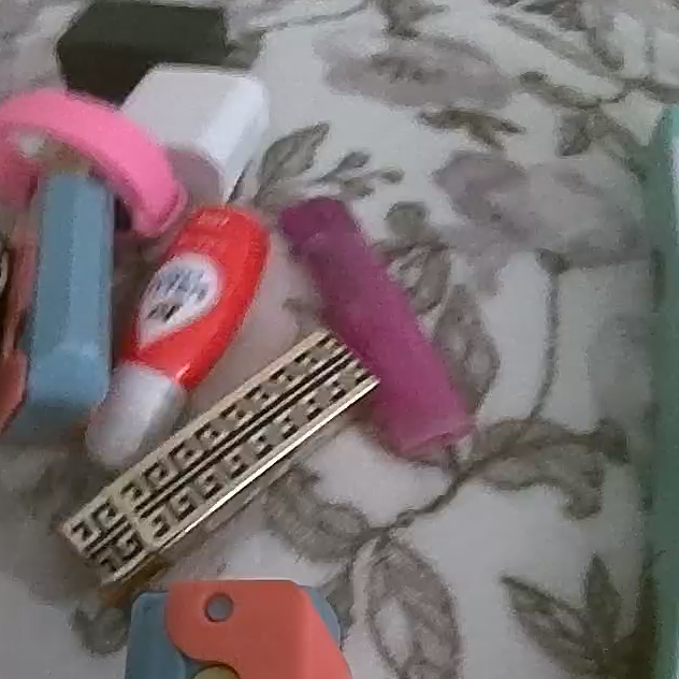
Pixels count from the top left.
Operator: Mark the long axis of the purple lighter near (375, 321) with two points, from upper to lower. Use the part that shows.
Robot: (305, 197) and (437, 448)
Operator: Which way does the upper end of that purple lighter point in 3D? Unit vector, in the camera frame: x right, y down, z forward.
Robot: (-0.38, -0.80, 0.46)
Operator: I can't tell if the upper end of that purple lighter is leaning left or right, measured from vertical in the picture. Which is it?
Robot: Left
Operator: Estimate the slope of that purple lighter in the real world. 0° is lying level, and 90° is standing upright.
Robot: 0 degrees
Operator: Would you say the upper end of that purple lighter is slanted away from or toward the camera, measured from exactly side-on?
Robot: Away
